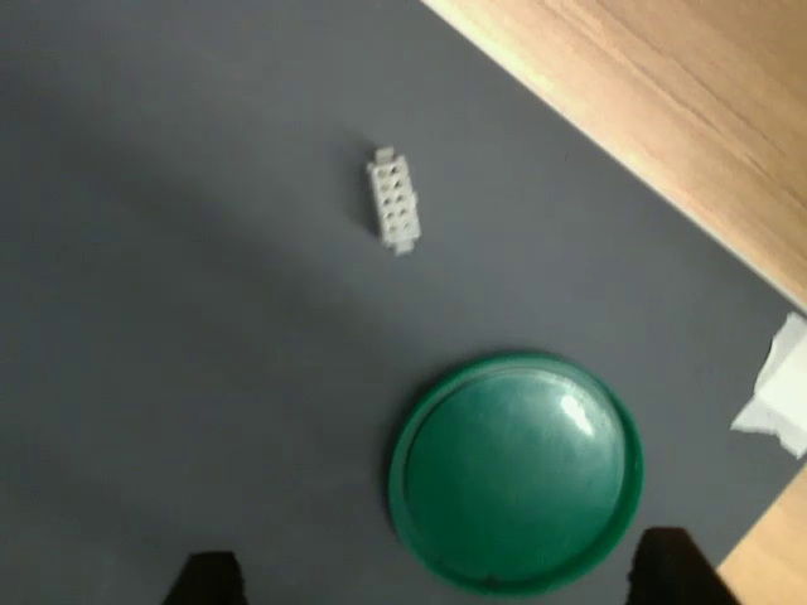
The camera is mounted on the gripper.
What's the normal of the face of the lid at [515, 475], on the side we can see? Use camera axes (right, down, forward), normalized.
(0.09, 0.20, -0.98)
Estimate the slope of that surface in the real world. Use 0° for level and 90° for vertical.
0 degrees.
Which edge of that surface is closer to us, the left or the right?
Left.
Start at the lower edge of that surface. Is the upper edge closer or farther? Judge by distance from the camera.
Closer.
